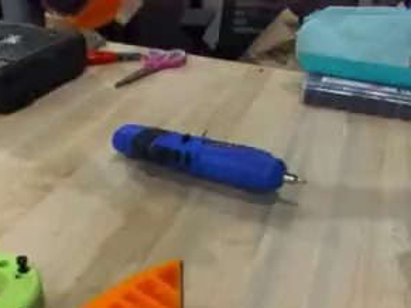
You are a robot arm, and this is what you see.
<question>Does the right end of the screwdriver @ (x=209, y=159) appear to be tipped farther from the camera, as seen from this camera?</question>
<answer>No.</answer>
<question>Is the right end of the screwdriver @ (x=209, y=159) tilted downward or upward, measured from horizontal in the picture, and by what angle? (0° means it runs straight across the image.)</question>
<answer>Downward by 14°.</answer>
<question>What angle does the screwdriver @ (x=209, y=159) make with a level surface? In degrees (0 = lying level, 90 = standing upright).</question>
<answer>2°.</answer>
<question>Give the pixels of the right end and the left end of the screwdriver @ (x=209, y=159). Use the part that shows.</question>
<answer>(x=305, y=182) and (x=113, y=136)</answer>
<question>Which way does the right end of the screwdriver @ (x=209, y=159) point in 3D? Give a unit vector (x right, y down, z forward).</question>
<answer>(0.91, 0.22, -0.36)</answer>
